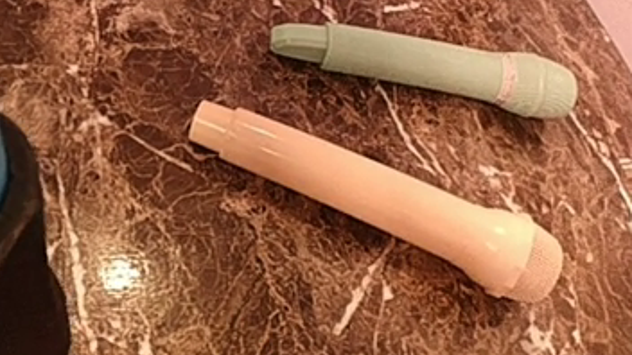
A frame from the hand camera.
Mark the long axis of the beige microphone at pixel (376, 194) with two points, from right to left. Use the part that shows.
(557, 278) and (194, 116)
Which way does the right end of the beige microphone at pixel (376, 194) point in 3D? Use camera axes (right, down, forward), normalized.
[0.92, 0.39, 0.04]
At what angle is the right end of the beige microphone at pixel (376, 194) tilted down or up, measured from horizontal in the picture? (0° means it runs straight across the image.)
24° down
